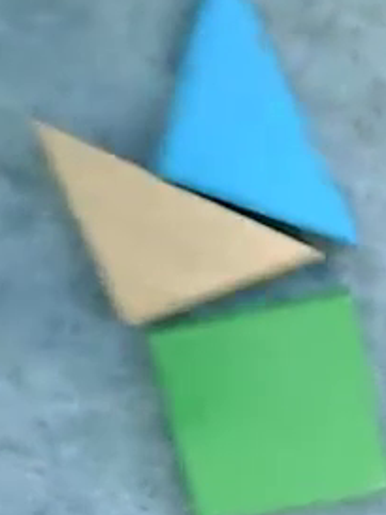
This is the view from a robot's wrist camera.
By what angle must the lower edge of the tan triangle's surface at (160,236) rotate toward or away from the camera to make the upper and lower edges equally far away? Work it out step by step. Normal (right, down, forward): x=-0.11, y=0.11, z=-0.99
Result: turn it toward the camera by 5°
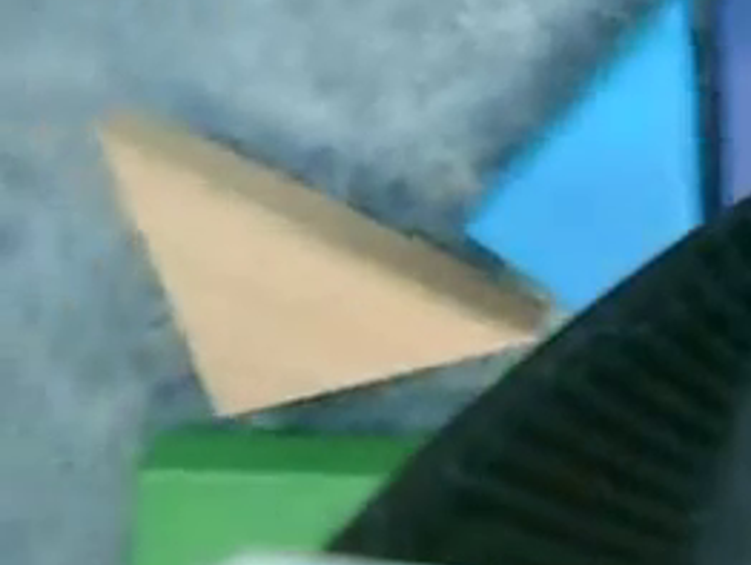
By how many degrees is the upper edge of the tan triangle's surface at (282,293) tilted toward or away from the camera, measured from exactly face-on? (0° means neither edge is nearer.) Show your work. Normal (right, down, forward): x=-0.23, y=0.44, z=-0.87
Result: toward by 27°
